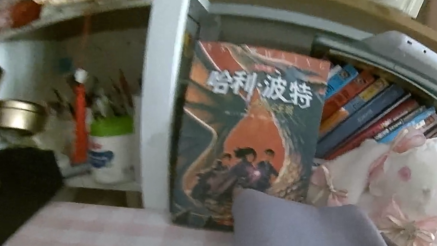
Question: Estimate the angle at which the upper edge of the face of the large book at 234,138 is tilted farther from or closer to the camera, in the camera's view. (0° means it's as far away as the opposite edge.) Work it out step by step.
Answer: Normal (right, down, forward): [-0.29, -0.10, -0.95]
Result: 3 degrees farther from the camera

